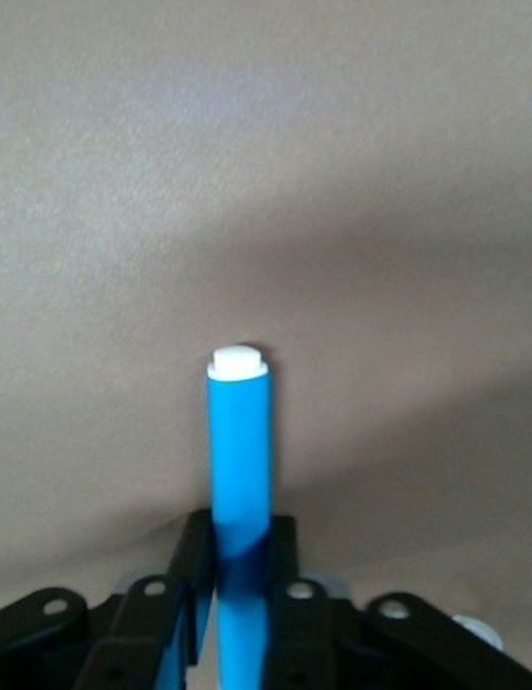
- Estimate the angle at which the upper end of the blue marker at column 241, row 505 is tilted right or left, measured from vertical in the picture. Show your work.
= Ends: upper column 240, row 345; lower column 242, row 689
Result: 0 deg
